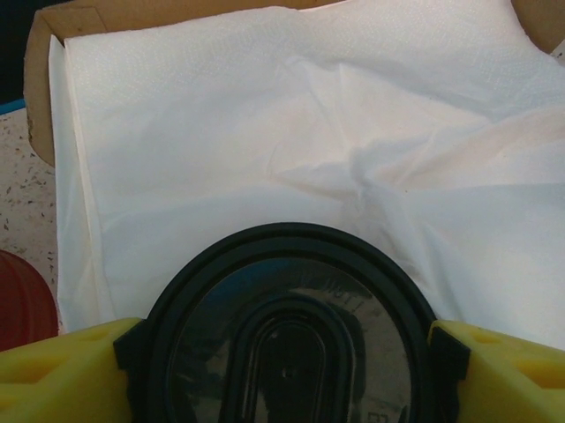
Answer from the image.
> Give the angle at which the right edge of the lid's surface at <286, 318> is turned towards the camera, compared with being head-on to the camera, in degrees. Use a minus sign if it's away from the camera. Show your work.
Normal (right, down, forward): [-0.03, -0.41, -0.91]
Result: 1
